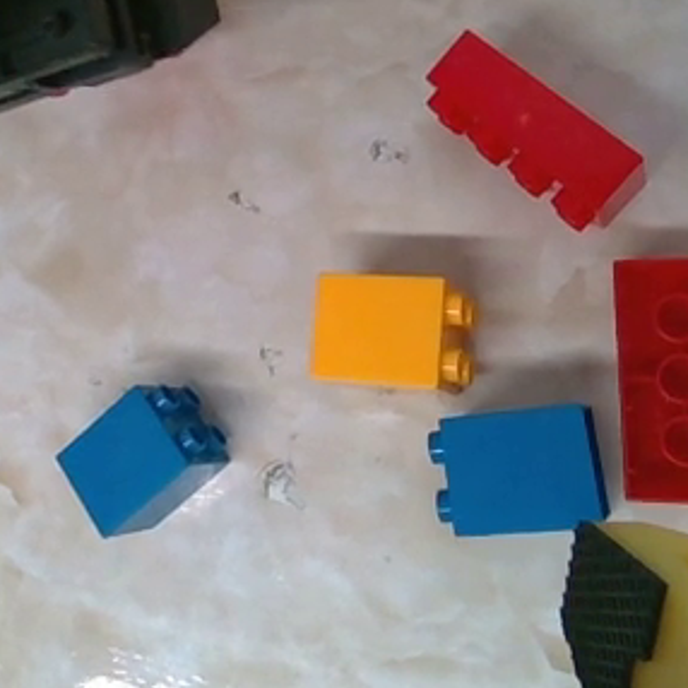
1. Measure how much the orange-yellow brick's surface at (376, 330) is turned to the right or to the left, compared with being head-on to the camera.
Left by 16 degrees
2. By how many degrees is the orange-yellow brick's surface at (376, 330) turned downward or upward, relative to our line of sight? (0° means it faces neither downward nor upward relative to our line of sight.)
Up by 6 degrees
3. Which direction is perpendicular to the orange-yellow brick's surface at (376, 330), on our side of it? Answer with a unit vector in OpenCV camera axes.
(-0.30, -0.09, -0.95)
